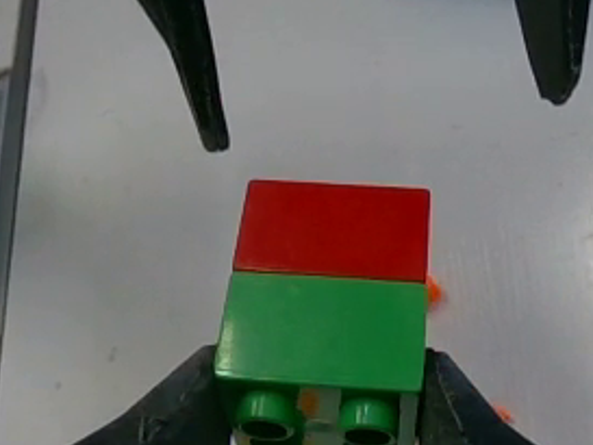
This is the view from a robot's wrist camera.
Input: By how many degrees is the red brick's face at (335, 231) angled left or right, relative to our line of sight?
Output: Left by 2°
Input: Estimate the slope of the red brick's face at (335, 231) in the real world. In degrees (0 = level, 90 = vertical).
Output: 19°
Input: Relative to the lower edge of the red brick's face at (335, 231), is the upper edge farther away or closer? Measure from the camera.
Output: Farther away
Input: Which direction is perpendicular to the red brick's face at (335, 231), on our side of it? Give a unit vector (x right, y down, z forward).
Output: [-0.07, -0.57, -0.82]
